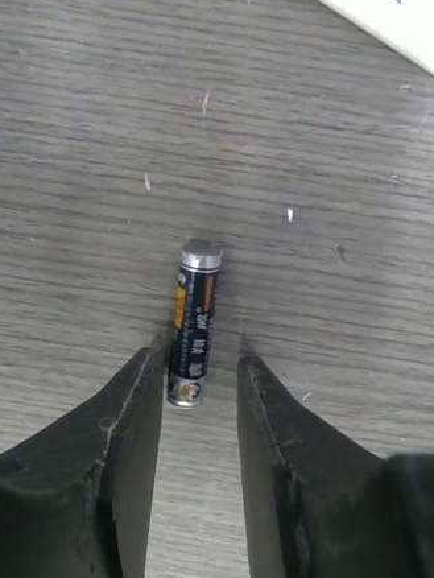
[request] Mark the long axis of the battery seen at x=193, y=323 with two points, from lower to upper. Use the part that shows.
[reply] x=183, y=407 and x=203, y=240
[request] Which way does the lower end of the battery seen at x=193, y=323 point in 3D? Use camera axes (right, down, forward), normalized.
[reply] (-0.13, 0.93, 0.33)
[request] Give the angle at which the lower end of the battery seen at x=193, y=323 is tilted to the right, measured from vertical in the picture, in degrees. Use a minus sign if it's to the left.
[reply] -7
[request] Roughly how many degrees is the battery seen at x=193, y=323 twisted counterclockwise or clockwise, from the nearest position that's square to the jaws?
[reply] 8 deg CW
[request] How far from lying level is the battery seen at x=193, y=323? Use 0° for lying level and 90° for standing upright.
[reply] 1 deg
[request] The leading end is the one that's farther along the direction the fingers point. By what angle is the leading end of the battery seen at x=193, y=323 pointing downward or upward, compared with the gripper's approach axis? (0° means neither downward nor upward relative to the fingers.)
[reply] 61 deg up
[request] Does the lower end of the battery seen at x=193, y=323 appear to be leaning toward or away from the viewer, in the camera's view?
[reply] Away
